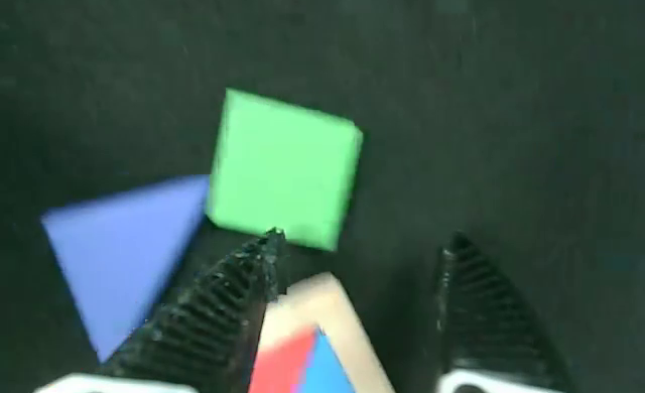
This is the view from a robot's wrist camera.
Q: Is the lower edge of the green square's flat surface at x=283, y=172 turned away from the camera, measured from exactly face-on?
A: Yes.
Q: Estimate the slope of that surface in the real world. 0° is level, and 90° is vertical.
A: 1 deg.
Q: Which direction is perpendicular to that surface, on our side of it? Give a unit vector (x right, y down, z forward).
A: [0.06, 0.23, -0.97]
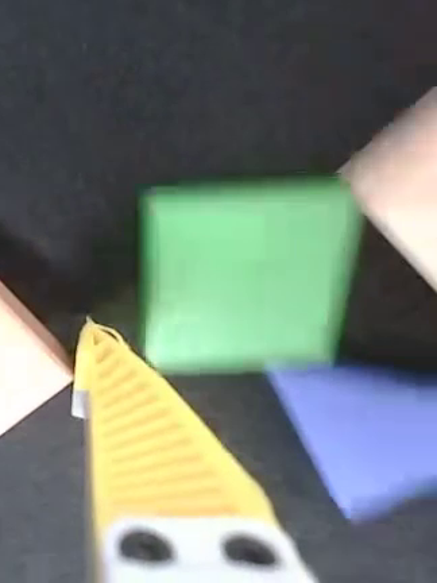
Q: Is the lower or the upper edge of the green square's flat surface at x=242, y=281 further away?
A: Lower.
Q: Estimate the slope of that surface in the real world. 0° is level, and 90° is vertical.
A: 1 deg.
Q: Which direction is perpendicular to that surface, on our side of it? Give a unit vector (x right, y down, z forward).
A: [0.30, 0.47, -0.83]
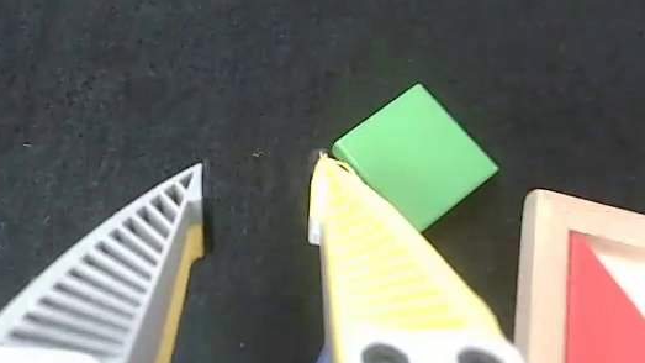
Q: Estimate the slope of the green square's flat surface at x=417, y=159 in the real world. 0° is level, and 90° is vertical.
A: 1 deg.
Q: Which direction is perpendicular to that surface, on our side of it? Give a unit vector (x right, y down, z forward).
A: [0.12, -0.24, -0.96]
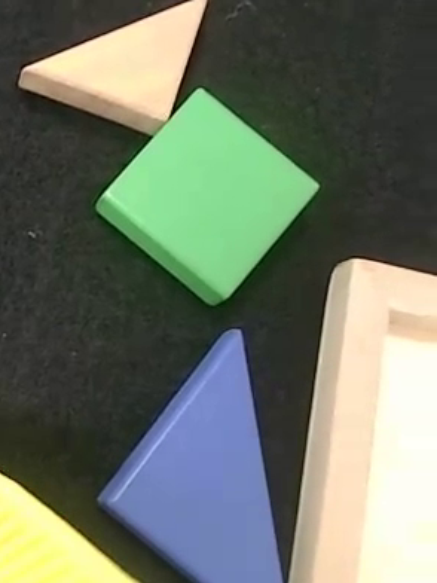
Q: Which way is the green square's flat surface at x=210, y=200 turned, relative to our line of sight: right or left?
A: Right.
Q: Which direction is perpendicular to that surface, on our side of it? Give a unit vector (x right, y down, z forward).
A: [0.38, -0.22, -0.90]
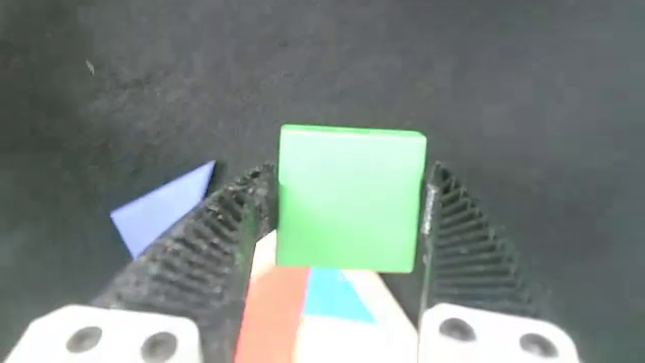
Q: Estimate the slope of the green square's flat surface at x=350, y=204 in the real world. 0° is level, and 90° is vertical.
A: 10 deg.
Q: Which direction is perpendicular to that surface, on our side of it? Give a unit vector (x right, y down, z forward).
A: [-0.03, 0.30, -0.95]
